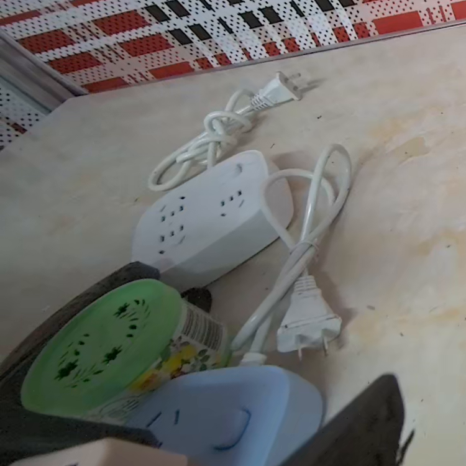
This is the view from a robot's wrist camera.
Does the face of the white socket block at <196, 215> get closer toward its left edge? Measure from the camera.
No
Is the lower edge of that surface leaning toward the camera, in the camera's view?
Yes
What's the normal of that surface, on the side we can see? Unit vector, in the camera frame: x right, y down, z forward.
(-0.65, -0.58, -0.49)
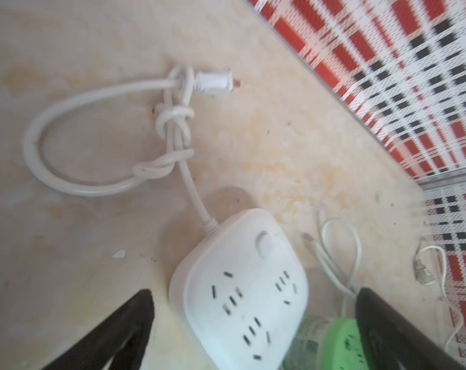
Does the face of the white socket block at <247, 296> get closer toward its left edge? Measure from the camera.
Yes
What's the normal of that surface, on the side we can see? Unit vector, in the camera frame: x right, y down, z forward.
(0.52, -0.29, -0.80)
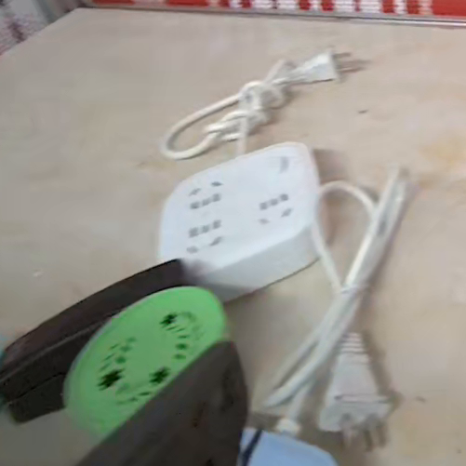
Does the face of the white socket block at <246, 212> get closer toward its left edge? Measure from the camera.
No
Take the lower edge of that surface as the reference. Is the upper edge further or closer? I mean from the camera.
Further
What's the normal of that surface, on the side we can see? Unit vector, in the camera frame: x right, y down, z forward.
(-0.37, -0.70, -0.61)
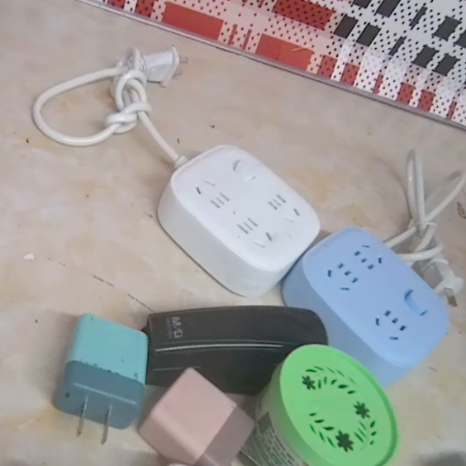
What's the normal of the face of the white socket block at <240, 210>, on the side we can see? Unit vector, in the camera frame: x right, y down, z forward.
(0.44, -0.67, -0.60)
